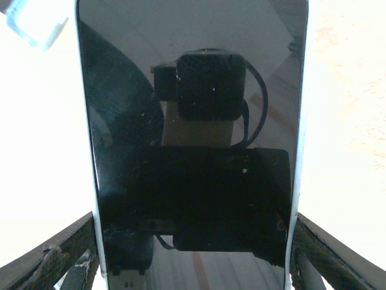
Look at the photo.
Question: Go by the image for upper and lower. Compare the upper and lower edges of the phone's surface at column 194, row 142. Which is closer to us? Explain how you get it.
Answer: Normal (right, down, forward): x=-0.01, y=0.21, z=-0.98
Result: Upper

